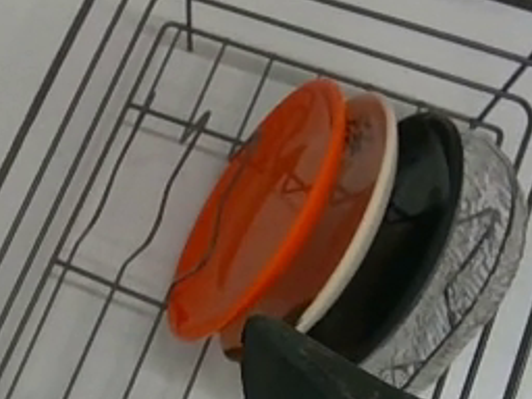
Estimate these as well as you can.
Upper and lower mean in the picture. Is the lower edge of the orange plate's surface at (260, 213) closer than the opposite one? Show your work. Normal (right, down, forward): (-0.82, -0.48, -0.31)
Result: Yes.
